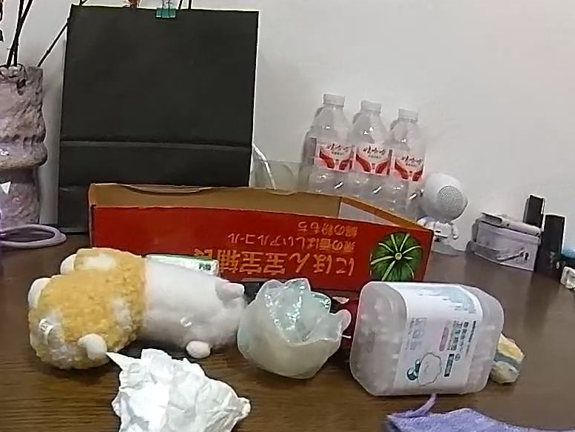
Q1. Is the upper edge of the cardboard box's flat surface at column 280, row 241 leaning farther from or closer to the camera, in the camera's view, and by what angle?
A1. closer to the camera by 15°

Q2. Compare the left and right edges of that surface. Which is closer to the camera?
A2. the left edge

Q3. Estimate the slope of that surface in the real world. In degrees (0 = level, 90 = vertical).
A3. 87°

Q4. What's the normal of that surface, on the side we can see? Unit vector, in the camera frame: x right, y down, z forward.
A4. [0.30, 0.21, -0.93]

